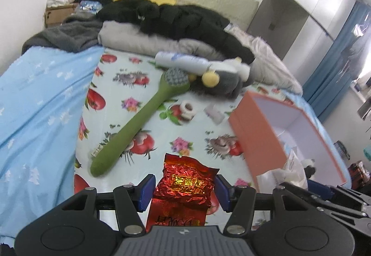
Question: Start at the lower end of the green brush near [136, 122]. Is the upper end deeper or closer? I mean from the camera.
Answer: Deeper.

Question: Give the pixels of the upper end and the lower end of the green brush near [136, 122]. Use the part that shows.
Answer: [184, 71] and [93, 176]

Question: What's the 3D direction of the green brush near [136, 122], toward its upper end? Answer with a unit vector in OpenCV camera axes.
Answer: [0.33, -0.60, 0.73]

